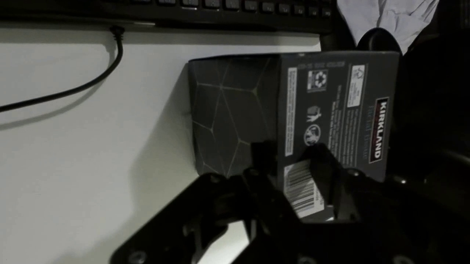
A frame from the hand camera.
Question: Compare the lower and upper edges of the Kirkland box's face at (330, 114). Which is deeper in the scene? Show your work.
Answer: Normal (right, down, forward): (0.48, 0.24, -0.84)
Result: the lower edge

